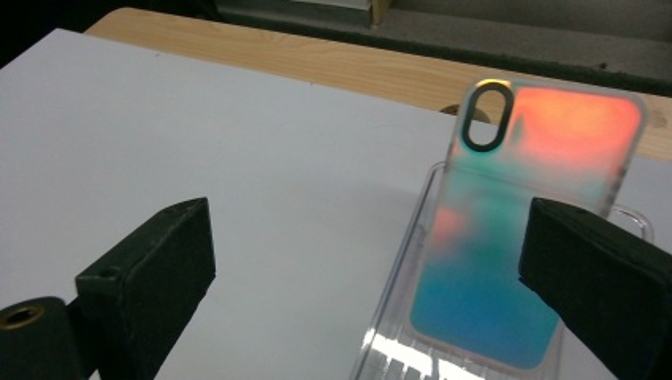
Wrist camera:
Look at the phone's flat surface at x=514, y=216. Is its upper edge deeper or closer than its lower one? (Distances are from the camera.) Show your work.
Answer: Normal (right, down, forward): x=-0.33, y=0.19, z=-0.92
Result: Closer.
